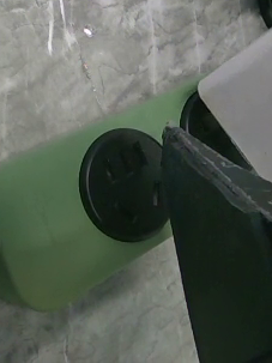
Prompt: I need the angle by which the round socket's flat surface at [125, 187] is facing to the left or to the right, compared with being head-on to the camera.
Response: 34 degrees right.

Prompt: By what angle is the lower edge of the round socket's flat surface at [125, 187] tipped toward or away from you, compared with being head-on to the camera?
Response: 4 degrees toward.

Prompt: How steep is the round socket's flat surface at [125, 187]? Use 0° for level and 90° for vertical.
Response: 2 degrees.

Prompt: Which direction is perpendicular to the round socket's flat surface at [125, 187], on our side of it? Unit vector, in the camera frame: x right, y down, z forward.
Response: (0.58, -0.08, -0.81)

